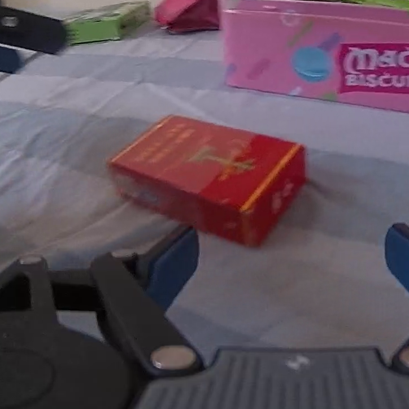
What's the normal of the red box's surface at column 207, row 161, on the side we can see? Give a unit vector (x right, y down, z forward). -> x=-0.17, y=-0.75, z=-0.64
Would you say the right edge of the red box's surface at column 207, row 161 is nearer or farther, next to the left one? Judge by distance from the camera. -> Nearer.
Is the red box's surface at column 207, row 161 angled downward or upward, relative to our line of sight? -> Up.
